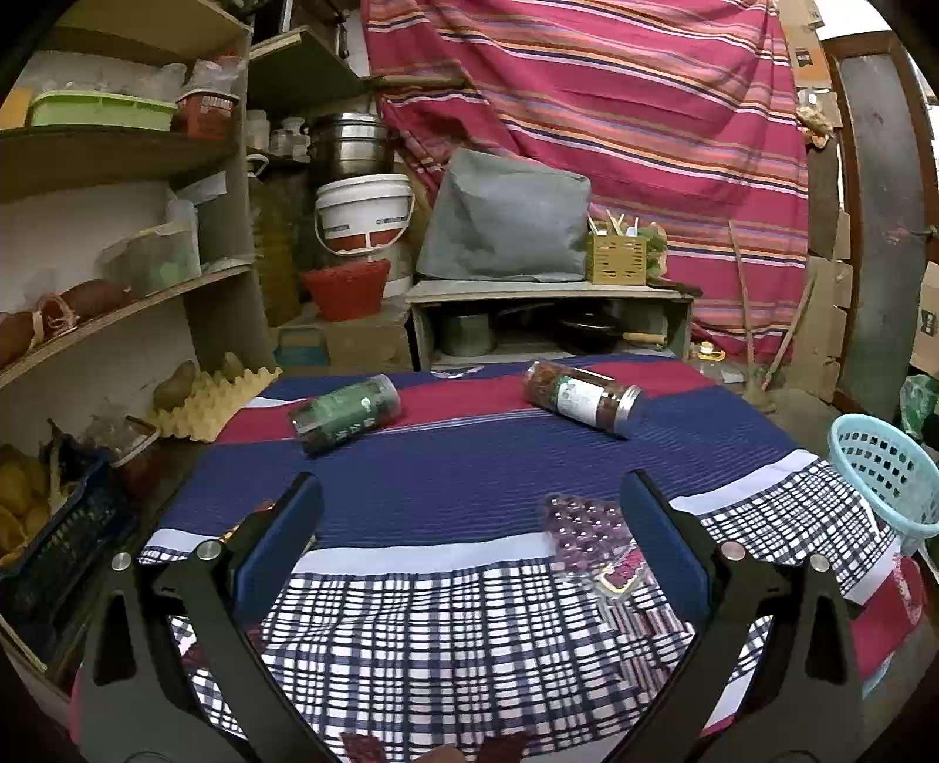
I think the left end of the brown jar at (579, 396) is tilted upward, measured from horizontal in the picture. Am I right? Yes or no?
Yes
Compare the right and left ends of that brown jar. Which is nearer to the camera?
Right
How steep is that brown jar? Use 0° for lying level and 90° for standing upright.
0°
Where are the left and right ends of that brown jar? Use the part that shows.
(524, 375) and (634, 417)
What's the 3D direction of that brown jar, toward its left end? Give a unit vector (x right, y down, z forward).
x=-0.64, y=-0.29, z=0.71
